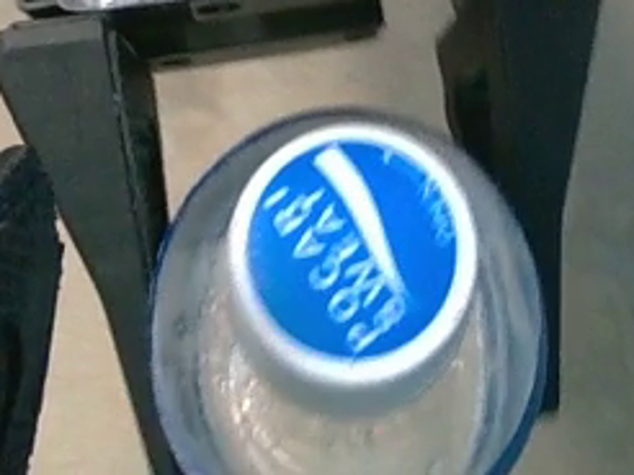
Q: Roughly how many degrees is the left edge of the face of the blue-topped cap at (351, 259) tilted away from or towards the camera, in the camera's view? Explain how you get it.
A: Normal (right, down, forward): x=-0.01, y=-0.12, z=-0.99
Result: 1° towards
